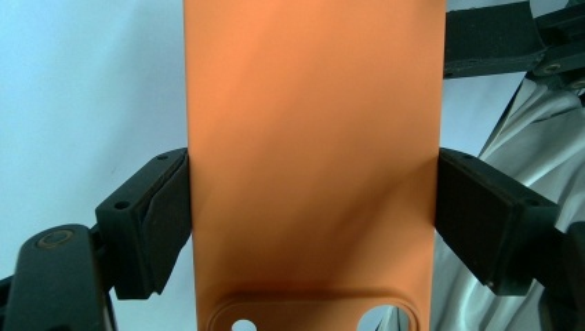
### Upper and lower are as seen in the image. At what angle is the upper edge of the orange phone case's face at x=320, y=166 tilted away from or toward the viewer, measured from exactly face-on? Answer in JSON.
{"direction": "toward", "degrees": 7}

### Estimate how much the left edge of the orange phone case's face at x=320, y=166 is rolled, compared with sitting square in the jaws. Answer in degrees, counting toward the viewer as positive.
1

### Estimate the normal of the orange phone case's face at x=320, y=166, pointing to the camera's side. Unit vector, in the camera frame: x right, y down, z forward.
(0.02, 0.12, -0.99)

